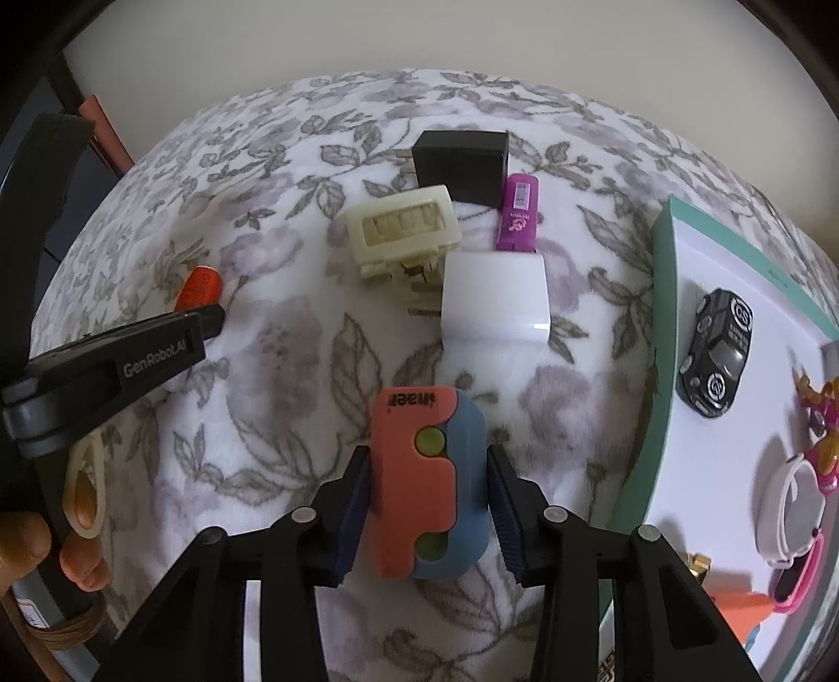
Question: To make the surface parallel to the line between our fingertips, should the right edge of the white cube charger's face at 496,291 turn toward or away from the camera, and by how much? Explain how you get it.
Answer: Normal (right, down, forward): x=-0.14, y=-0.40, z=-0.91
Line between the fingertips: x=1.00, y=0.00, z=-0.02
Result: turn it 7 degrees away from the camera

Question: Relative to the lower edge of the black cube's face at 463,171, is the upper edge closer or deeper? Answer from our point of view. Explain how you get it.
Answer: Normal (right, down, forward): x=-0.31, y=0.85, z=-0.43
Result: closer

